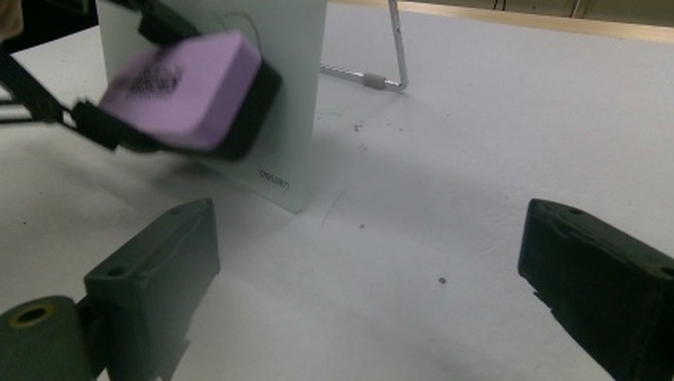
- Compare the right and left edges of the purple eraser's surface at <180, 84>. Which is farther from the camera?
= Left.
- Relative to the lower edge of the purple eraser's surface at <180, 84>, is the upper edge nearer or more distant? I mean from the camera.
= More distant.
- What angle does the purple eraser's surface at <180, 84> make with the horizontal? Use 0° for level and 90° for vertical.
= 30 degrees.
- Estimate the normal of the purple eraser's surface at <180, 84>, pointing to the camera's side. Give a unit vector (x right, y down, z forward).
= (-0.47, -0.39, -0.79)
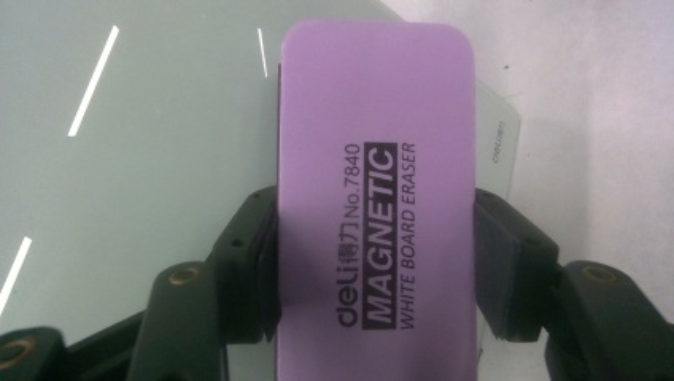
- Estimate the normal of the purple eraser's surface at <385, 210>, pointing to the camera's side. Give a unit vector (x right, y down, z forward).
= (0.04, -0.10, -0.99)
